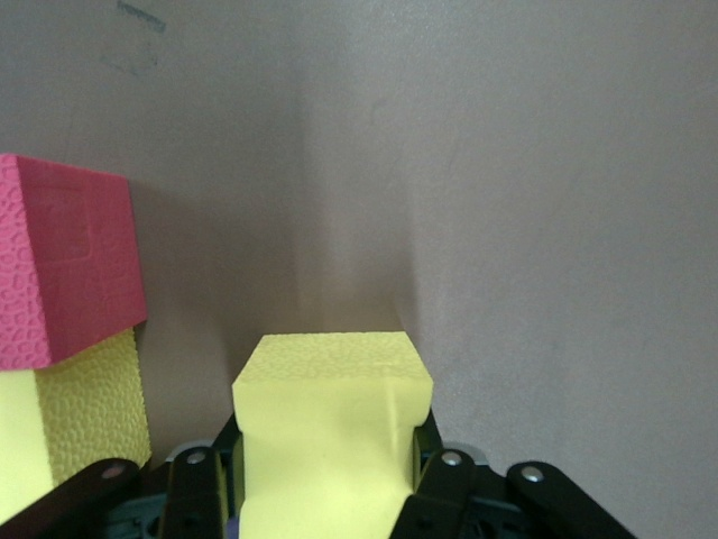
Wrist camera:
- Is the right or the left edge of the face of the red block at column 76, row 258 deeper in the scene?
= the right edge
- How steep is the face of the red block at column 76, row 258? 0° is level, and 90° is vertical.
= 89°
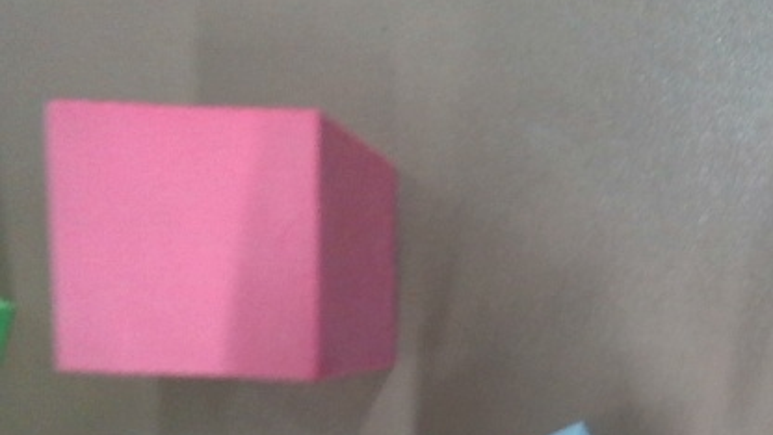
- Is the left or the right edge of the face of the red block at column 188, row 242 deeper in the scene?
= the left edge
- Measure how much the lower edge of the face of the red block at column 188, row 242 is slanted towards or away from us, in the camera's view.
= 4° towards us
